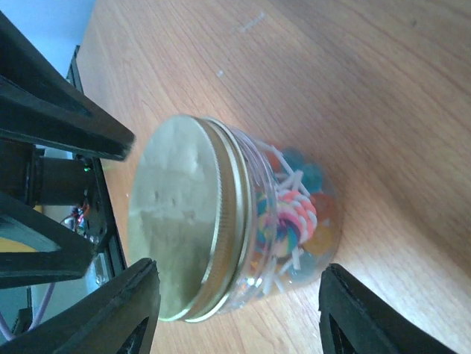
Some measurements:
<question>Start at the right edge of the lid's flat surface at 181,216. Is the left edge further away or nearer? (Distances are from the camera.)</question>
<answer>Further away.</answer>
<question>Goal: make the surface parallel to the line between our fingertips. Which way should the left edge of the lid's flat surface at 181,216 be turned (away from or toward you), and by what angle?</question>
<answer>Turn it toward me by 45°.</answer>
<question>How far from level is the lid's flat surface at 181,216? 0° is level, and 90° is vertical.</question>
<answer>4°.</answer>
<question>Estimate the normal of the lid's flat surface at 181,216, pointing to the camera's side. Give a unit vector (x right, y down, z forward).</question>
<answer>x=-0.73, y=-0.13, z=-0.67</answer>
